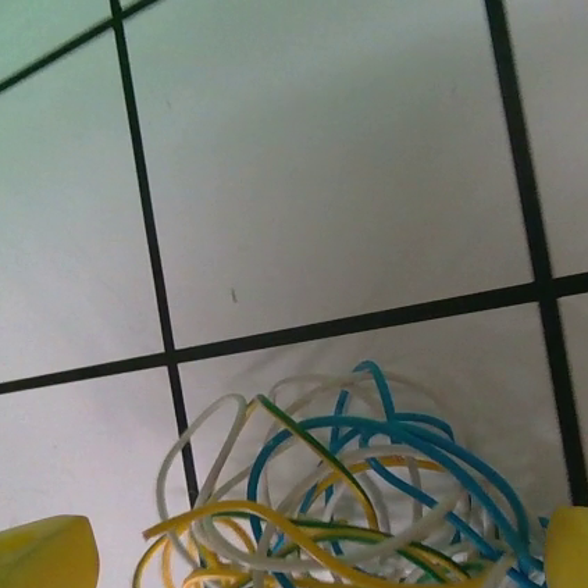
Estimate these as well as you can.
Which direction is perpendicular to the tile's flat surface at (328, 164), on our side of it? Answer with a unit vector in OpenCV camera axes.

x=-0.47, y=-0.01, z=-0.88

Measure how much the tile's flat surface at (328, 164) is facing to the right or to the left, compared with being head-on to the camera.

25° left

